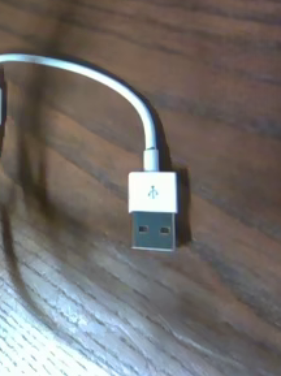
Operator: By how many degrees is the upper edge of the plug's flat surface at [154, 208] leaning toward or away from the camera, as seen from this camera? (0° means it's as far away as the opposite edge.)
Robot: 6 deg away.
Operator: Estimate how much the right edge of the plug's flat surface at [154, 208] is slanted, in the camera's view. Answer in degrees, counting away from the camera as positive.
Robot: -9
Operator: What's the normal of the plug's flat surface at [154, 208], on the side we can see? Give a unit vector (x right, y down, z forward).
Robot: (-0.18, -0.15, -0.97)
